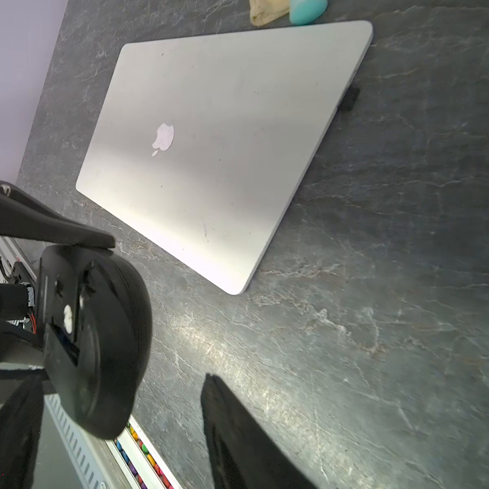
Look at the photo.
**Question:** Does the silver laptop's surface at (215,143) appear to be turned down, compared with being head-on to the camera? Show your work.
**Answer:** Normal (right, down, forward): x=-0.37, y=-0.14, z=-0.92
Result: no

